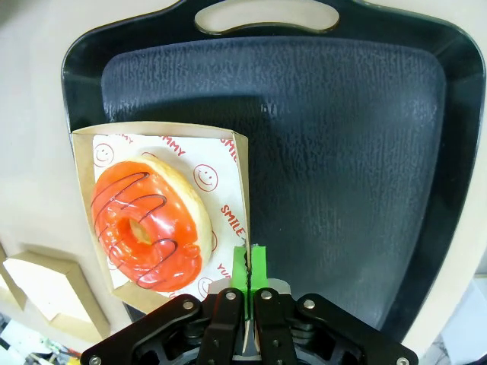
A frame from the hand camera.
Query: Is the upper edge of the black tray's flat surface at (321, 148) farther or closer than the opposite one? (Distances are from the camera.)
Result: Closer.
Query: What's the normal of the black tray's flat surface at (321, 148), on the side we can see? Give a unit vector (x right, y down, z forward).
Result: (-0.13, 0.39, -0.91)
